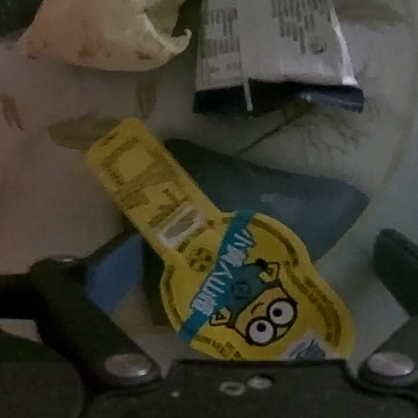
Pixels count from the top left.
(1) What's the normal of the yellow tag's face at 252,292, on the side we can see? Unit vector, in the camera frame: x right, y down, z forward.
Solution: x=-0.11, y=-0.12, z=-0.99
